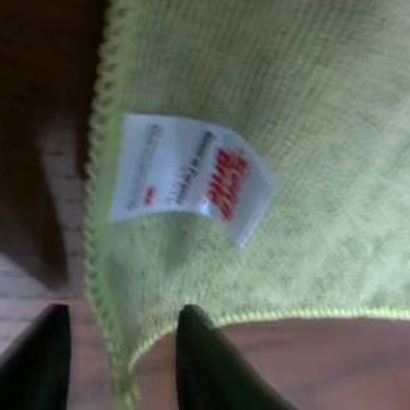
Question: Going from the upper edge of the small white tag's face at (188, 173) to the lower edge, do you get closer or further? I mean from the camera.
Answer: further

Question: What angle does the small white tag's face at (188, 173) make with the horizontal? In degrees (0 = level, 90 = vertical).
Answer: 5°

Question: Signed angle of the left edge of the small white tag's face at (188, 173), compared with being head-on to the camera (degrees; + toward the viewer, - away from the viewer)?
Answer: 30

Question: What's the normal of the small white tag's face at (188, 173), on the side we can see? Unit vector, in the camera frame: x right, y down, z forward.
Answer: (0.47, 0.53, -0.71)

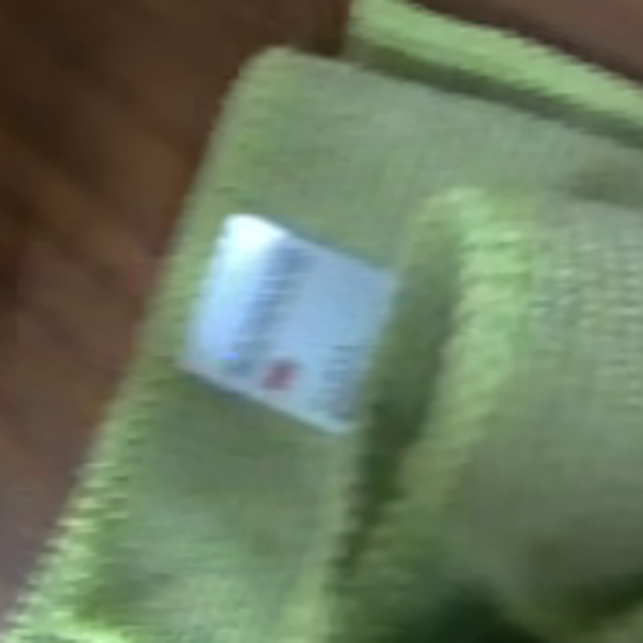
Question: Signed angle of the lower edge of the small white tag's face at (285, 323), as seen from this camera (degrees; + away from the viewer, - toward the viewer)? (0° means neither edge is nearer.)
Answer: 0

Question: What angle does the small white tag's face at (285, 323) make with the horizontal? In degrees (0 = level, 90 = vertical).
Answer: 5°

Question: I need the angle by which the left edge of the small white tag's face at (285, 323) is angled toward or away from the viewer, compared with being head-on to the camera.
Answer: away by 4°

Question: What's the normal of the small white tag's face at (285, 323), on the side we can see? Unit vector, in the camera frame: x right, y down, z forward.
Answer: (-0.04, 0.00, -1.00)

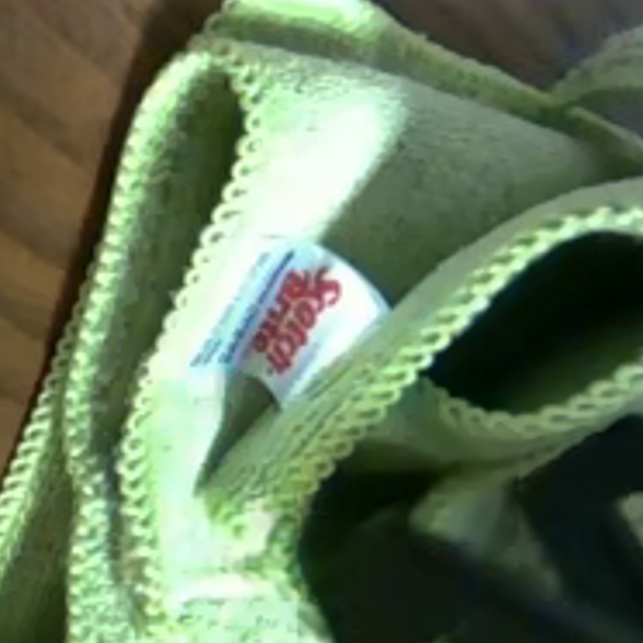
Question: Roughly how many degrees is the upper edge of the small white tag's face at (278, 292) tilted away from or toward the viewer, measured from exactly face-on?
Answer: toward by 13°

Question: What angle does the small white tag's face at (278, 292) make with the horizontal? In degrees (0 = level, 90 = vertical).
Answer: 28°

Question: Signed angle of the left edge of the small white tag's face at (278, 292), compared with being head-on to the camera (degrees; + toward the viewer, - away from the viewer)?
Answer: 27

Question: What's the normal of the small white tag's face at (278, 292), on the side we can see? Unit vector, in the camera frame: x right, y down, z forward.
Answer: (0.47, 0.23, -0.85)

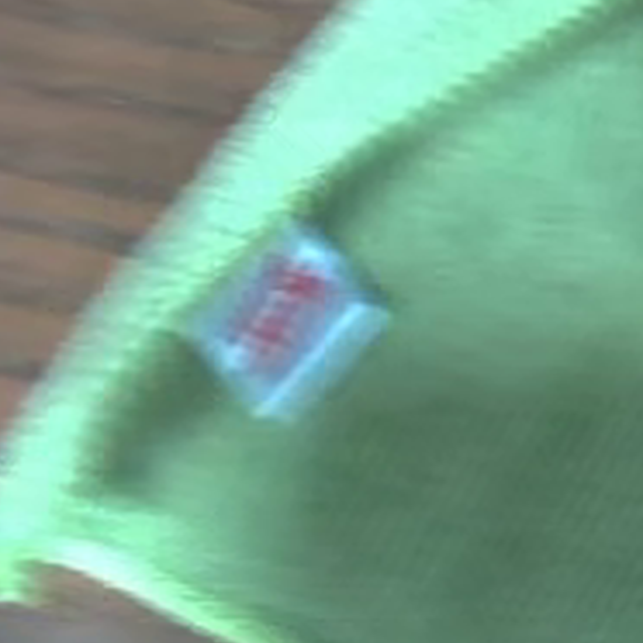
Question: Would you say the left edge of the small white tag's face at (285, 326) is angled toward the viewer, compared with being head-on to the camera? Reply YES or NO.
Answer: NO

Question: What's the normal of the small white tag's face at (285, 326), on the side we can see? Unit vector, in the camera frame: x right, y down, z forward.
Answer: (-0.17, -0.25, -0.95)

